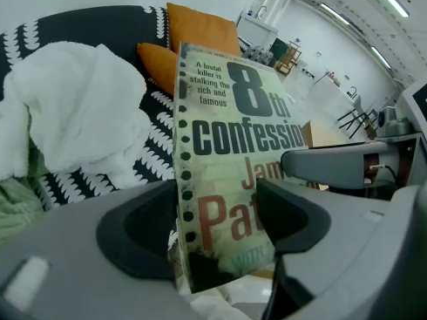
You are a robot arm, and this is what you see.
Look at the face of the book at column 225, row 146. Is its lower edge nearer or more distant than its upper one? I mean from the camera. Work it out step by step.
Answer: Normal (right, down, forward): x=0.35, y=-0.17, z=-0.92
Result: nearer
